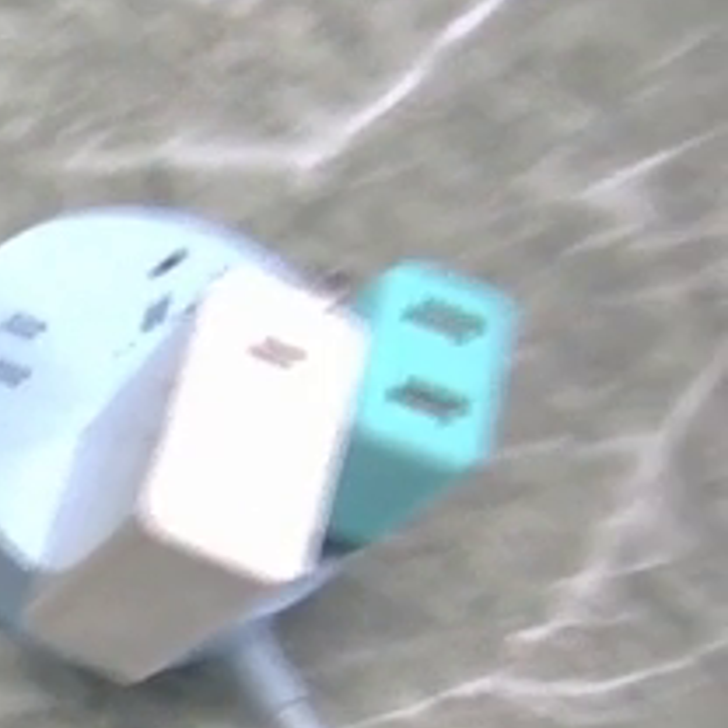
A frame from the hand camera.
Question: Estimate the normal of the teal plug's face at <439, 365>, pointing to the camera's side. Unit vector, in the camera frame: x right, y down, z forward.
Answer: [0.47, -0.48, -0.74]

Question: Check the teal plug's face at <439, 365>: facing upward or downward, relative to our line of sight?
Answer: Upward

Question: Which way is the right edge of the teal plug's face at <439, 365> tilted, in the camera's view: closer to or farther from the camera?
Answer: Farther from the camera

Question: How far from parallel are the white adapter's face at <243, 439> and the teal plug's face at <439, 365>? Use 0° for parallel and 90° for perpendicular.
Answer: 2 degrees

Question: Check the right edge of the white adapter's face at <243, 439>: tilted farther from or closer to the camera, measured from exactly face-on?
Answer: Farther from the camera

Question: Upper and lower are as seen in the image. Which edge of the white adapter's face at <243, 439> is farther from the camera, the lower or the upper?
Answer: The upper edge

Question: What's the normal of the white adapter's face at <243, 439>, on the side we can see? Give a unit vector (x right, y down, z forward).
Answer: [0.50, -0.49, -0.72]

